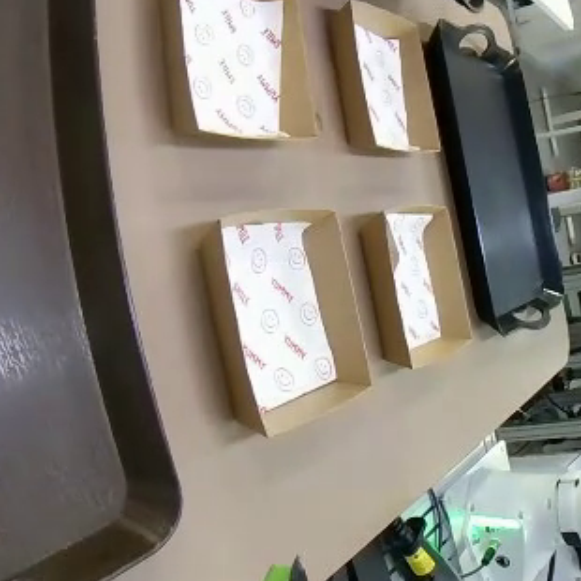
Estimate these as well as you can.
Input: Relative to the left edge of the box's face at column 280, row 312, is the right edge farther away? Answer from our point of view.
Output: Yes.
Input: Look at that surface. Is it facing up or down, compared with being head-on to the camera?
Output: Up.
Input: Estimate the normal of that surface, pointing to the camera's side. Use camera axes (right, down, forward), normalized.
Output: [0.75, -0.16, -0.65]
